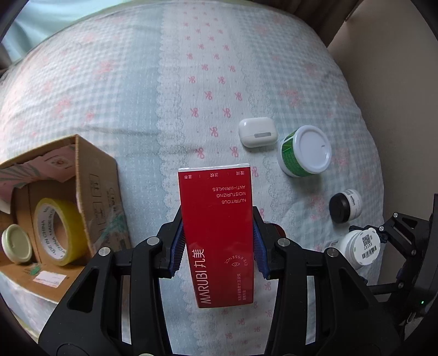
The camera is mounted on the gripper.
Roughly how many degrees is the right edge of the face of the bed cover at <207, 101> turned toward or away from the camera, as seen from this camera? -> 7 degrees away from the camera
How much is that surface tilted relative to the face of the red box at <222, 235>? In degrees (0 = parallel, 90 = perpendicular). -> 9 degrees
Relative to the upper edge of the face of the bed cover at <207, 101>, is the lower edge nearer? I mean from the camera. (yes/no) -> yes
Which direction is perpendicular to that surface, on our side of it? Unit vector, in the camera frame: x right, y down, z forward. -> x=0.17, y=-0.11, z=-0.98
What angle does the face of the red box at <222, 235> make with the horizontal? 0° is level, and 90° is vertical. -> 10 degrees
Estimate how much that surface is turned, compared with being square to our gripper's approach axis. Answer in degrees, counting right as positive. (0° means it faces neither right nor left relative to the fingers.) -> 3
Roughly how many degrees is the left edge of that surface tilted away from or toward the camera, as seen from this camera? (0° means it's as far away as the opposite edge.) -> 4 degrees toward the camera
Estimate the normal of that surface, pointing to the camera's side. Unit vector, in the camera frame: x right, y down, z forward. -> x=0.05, y=0.01, z=-1.00
